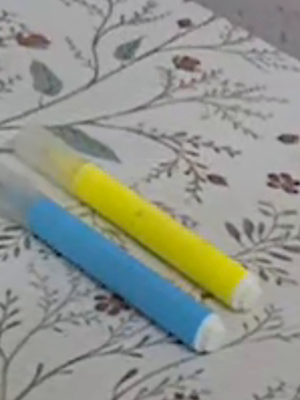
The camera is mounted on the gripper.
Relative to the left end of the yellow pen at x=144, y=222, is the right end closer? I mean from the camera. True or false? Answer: True
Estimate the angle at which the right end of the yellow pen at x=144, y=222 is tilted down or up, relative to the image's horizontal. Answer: Down by 36°
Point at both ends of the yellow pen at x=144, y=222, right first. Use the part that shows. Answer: x=260, y=306 and x=20, y=133
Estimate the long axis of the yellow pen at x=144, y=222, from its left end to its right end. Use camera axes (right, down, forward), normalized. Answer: x=0.66, y=0.44, z=-0.61
